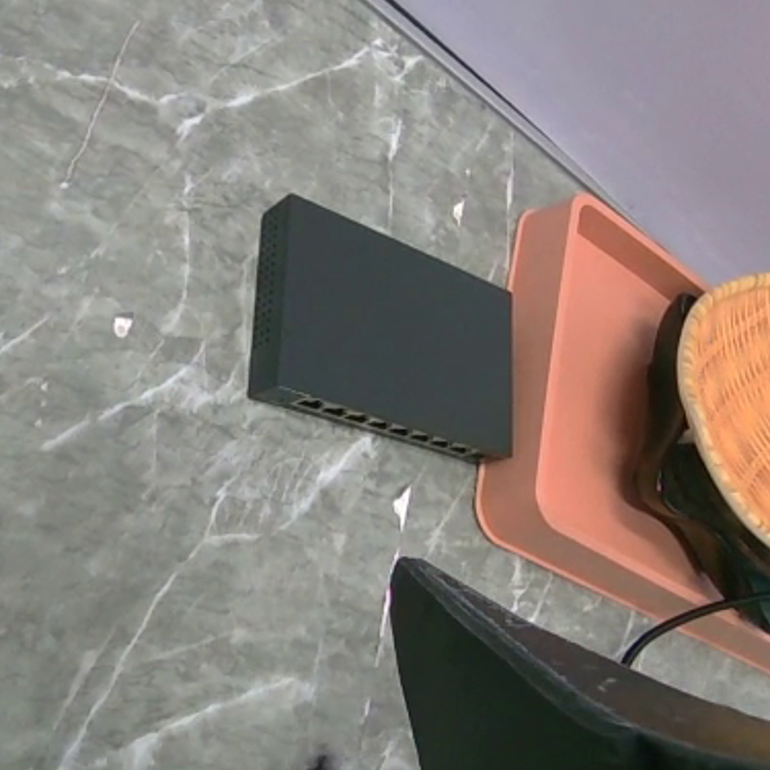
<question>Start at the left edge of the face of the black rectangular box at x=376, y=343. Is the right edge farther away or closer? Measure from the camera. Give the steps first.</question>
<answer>Normal (right, down, forward): x=0.67, y=-0.25, z=-0.70
Result: Farther away</answer>
